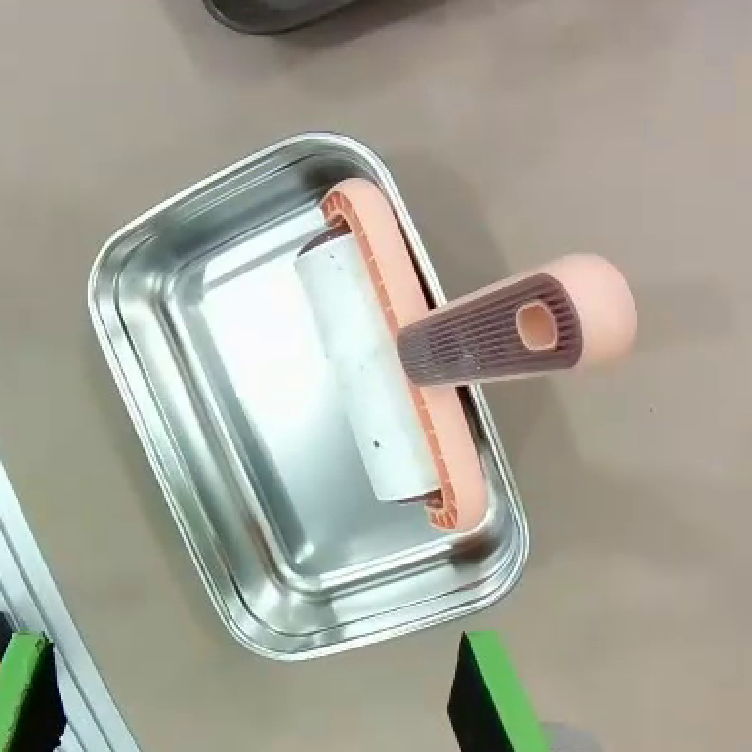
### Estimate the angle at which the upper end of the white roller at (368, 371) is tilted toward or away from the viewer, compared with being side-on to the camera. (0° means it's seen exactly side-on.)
2 degrees toward the viewer

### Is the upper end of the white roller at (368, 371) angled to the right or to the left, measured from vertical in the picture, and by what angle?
18 degrees to the left

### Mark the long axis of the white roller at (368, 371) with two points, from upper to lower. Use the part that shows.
(324, 242) and (409, 501)

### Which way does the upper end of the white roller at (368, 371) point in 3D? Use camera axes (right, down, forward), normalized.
(-0.31, -0.95, -0.04)

